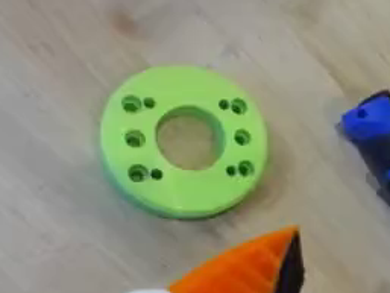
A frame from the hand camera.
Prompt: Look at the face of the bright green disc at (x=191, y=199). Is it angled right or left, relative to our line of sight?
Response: Right

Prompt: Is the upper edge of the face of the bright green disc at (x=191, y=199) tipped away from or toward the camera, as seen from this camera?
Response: Away from the camera

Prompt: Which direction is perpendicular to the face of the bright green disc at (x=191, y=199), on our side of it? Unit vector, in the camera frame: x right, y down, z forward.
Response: (0.21, -0.24, -0.95)

